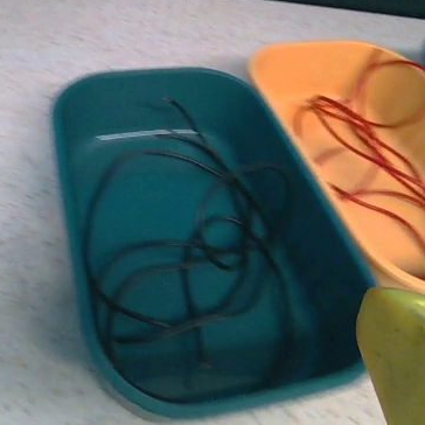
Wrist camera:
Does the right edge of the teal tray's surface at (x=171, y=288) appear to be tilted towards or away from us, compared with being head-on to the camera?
away

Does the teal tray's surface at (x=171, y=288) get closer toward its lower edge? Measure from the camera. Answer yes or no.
yes

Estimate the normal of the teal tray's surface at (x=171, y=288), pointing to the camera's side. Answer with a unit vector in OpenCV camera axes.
(0.22, -0.58, -0.79)

